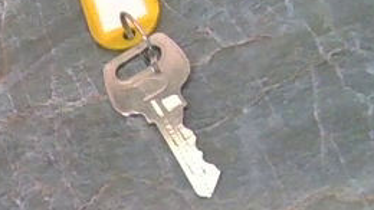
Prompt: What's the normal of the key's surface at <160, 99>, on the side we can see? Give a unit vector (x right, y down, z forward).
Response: [-0.13, -0.35, -0.93]

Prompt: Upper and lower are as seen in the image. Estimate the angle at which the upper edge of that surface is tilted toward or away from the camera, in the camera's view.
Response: 21 degrees away

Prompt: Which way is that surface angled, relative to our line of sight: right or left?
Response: Left

